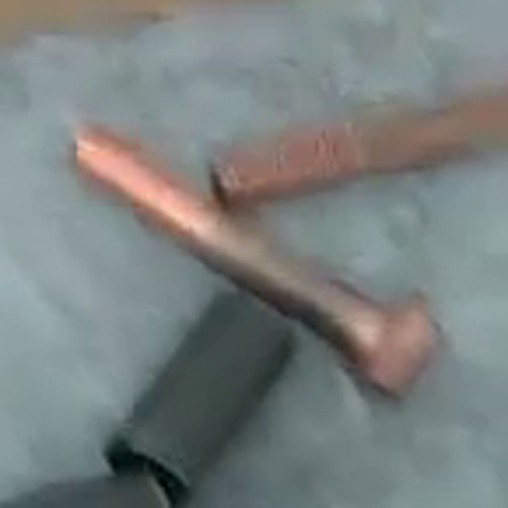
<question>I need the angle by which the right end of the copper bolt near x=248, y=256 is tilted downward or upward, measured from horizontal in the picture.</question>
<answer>34 degrees down</answer>
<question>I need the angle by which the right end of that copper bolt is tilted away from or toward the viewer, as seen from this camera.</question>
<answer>15 degrees toward</answer>
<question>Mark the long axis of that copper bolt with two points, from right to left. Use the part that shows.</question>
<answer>x=421, y=371 and x=74, y=140</answer>
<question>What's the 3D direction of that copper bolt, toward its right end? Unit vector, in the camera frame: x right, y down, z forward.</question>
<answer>(0.81, 0.53, -0.25)</answer>
